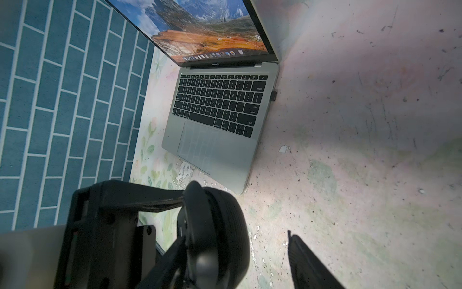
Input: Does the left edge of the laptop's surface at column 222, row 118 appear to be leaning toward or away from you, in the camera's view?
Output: Away.
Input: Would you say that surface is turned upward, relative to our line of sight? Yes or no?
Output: Yes.
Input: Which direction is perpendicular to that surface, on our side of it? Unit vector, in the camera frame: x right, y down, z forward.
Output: x=-0.65, y=-0.10, z=-0.76
